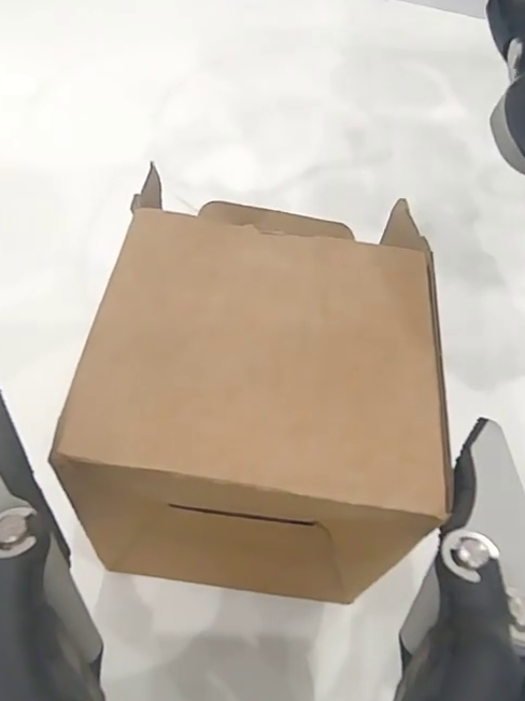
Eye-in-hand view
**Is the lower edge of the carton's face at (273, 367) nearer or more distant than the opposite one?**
Nearer

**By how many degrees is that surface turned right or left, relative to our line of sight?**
Right by 9°

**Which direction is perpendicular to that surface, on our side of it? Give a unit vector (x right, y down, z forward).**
[0.10, -0.66, -0.74]

